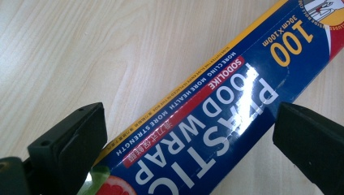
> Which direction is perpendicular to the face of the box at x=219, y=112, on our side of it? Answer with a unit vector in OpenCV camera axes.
x=0.08, y=-0.24, z=-0.97
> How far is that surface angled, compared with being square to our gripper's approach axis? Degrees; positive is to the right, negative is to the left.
5
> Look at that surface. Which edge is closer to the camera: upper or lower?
lower
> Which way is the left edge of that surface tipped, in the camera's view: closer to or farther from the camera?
closer
